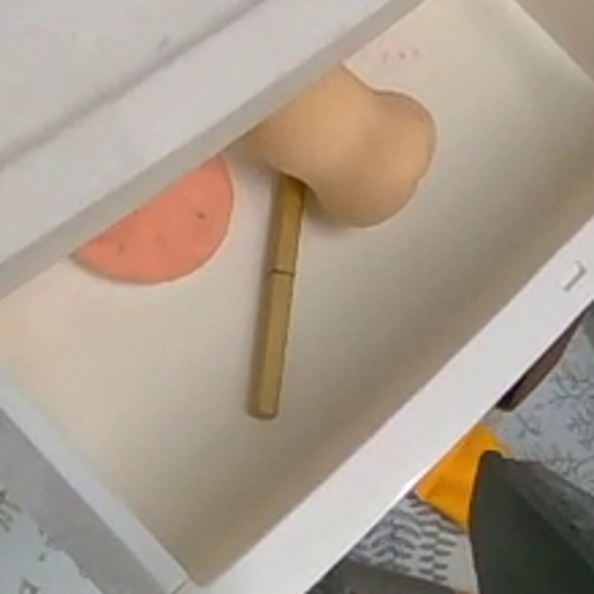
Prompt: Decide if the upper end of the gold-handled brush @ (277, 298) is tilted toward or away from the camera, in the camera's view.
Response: Away from the camera.

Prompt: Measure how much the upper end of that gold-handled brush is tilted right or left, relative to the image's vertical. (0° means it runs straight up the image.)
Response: 7° right.

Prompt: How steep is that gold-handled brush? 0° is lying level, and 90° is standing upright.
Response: 2°.

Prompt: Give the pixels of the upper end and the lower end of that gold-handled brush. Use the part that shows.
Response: (293, 175) and (261, 419)

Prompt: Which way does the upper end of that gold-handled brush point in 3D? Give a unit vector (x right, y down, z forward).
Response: (0.11, -0.91, 0.39)

